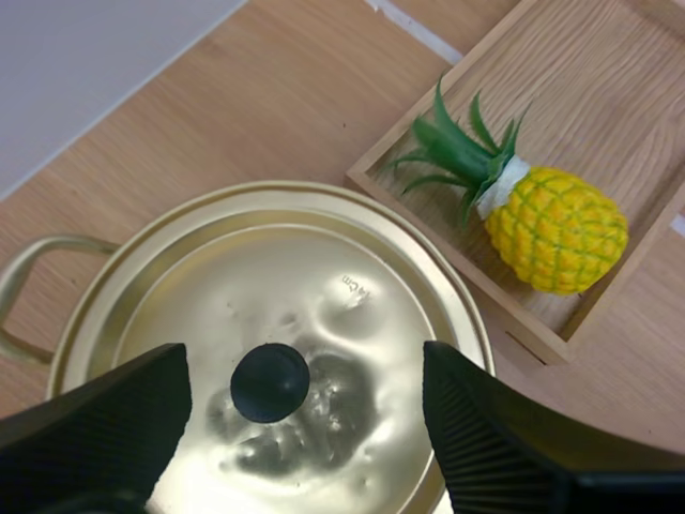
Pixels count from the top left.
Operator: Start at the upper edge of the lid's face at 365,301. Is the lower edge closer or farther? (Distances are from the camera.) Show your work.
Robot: Normal (right, down, forward): [0.05, -0.30, -0.95]
Result: Closer.
